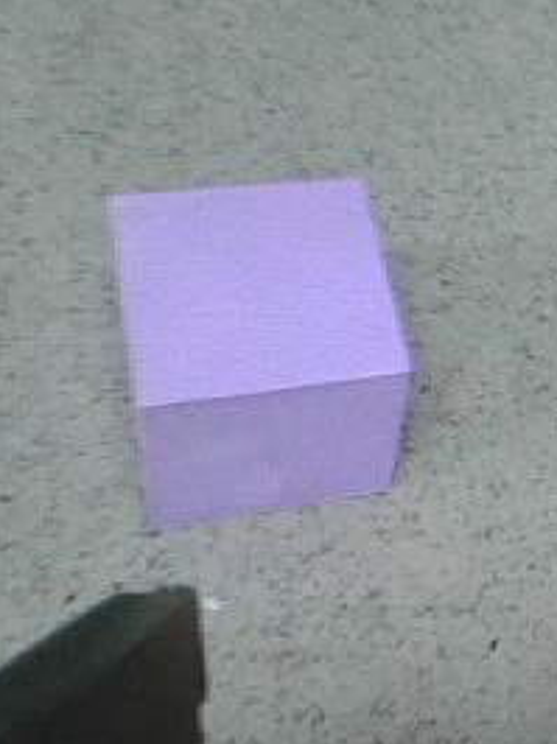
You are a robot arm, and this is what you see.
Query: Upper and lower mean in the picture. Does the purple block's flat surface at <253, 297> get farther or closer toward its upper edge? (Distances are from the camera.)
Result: farther
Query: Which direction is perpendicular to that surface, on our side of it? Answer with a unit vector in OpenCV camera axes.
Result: [0.01, -0.56, -0.83]
